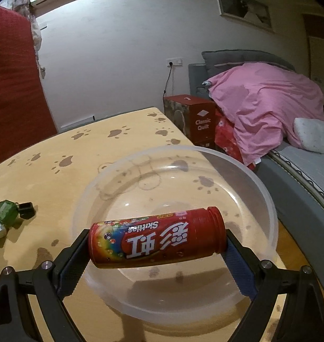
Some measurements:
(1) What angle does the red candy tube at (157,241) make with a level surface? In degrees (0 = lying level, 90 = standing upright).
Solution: 2°.
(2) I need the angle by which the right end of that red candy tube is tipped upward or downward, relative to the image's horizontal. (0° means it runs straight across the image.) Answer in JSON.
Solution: {"direction": "up", "degrees": 8}
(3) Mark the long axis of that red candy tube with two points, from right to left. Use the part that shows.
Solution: (225,228) and (88,246)
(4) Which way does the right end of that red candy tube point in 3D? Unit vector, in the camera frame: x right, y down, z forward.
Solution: (0.99, -0.13, 0.07)
